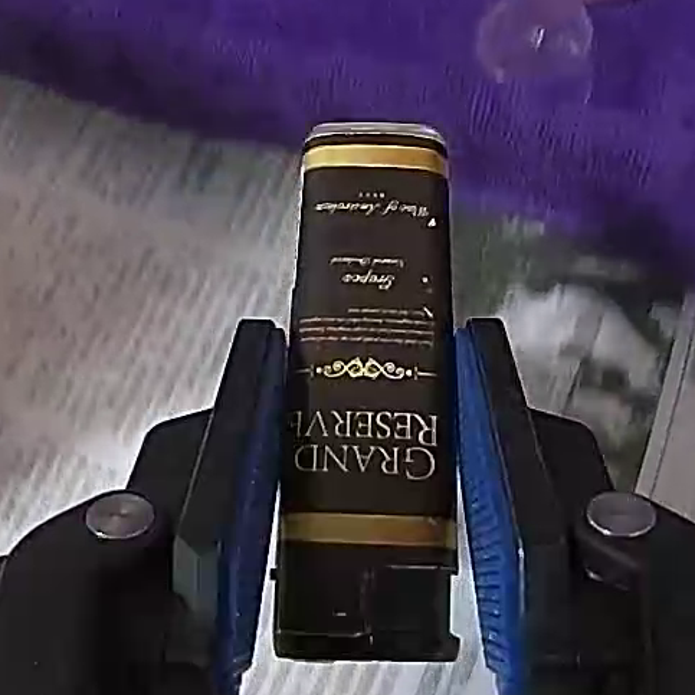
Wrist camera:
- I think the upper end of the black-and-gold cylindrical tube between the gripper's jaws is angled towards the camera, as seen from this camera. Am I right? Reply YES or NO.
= NO
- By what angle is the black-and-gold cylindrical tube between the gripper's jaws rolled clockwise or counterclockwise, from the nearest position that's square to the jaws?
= 0 degrees
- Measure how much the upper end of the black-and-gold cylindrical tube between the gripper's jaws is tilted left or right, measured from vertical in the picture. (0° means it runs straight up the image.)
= 0 degrees
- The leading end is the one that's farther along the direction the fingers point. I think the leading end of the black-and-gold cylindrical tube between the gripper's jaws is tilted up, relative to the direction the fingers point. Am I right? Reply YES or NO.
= YES
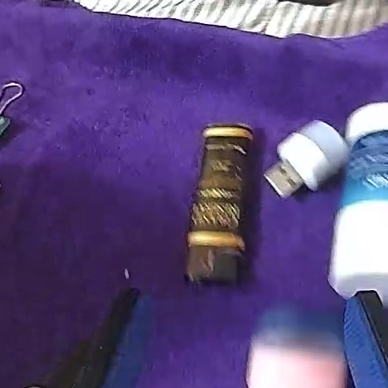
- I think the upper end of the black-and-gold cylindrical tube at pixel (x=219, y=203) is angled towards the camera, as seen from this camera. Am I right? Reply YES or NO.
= NO
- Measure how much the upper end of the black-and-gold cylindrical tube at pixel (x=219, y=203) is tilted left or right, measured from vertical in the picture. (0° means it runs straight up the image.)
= 7 degrees right
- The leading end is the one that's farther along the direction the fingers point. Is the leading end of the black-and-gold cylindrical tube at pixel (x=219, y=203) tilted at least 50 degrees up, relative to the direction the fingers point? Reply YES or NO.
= NO
